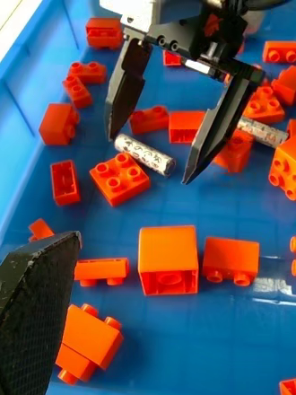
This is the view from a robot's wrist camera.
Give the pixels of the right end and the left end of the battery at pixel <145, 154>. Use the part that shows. <173, 169> and <115, 138>
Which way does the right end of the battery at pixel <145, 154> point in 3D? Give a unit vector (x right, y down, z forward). [0.77, 0.46, -0.45]
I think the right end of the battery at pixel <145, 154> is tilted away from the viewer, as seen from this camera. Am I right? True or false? false
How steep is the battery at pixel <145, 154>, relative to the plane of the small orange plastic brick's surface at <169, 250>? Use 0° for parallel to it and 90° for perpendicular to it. 0°
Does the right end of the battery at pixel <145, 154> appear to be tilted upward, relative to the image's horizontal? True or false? false
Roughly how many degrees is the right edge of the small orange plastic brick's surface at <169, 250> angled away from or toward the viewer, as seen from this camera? toward the viewer by 4°
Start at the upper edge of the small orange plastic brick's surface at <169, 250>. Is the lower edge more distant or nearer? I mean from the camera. nearer
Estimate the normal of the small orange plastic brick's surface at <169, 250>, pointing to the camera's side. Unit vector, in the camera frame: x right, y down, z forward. [-0.10, -0.60, -0.79]
